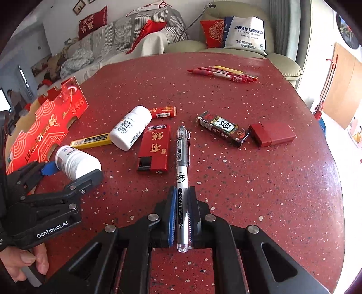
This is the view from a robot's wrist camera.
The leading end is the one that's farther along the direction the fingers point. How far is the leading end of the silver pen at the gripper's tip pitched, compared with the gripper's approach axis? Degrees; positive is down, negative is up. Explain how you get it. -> Ends: upper <182, 125>; lower <182, 252>
Axis, lower to upper (right, down, forward): x=0.01, y=-0.76, z=0.65
Fingers: x=0.01, y=-0.20, z=0.98
Result: -38
